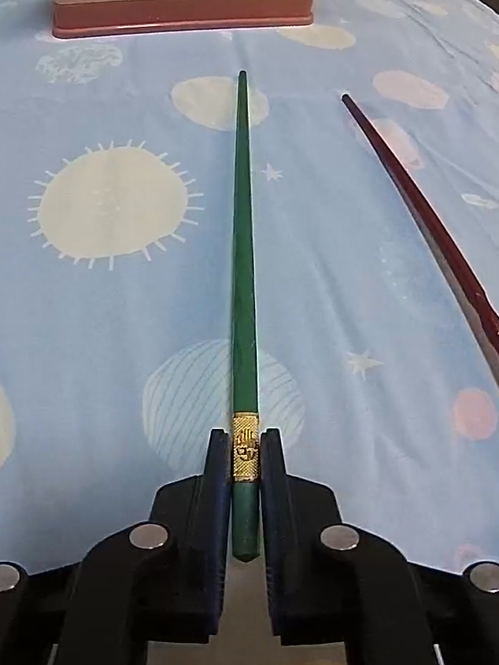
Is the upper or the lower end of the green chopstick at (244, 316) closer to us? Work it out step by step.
Ends: upper (241, 71); lower (246, 562)
Axis, lower to upper (right, down, forward): x=-0.01, y=-0.84, z=0.54
Result: Lower
